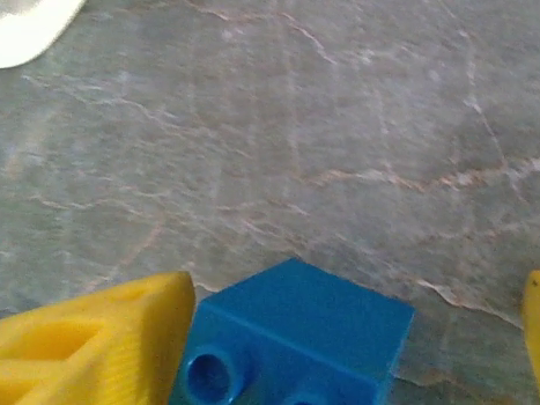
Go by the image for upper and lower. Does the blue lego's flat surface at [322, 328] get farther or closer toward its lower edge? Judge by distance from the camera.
Closer
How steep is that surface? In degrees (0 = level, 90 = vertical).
87°
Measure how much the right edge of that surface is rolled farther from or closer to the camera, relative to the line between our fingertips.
18° farther from the camera
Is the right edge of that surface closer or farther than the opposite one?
Farther
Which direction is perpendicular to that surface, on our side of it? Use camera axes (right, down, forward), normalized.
[0.28, -0.93, -0.25]
